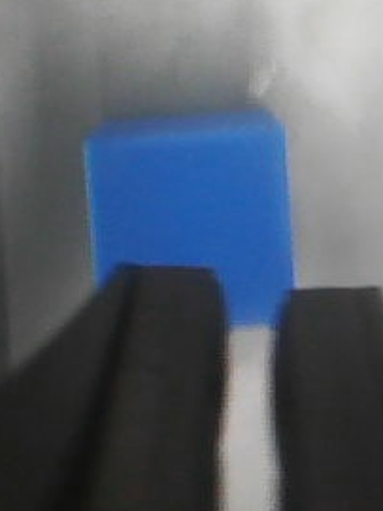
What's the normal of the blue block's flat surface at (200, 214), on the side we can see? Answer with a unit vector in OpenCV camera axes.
x=0.05, y=0.19, z=-0.98

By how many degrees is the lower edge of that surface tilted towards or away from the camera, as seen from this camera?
Away by 8°.

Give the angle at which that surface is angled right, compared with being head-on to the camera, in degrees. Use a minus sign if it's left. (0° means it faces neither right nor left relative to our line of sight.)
3

